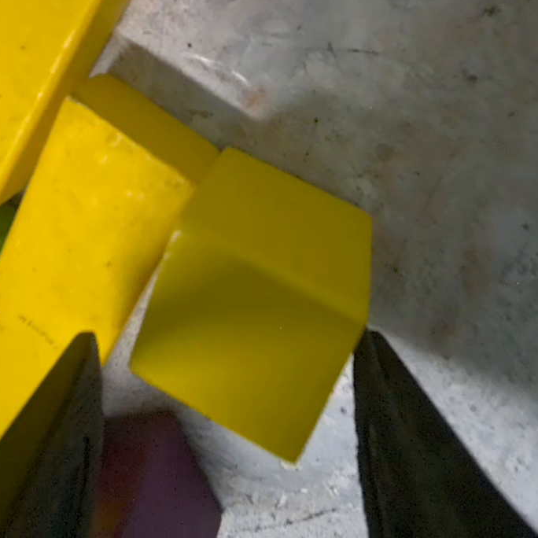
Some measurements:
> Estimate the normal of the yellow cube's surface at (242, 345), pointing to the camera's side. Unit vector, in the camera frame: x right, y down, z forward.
x=-0.10, y=0.52, z=-0.85
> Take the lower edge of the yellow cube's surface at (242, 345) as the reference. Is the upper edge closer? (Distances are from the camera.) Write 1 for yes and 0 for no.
1
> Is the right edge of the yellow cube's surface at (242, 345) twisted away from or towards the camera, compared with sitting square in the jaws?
Towards the camera.
